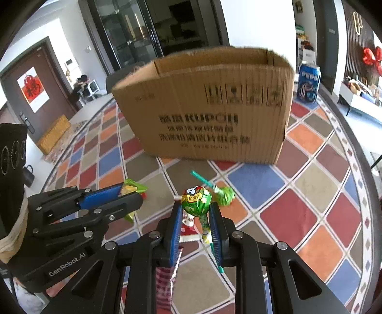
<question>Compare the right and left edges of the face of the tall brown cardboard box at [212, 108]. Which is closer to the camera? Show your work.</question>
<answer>Normal (right, down, forward): (-0.27, 0.77, -0.58)
Result: right</answer>
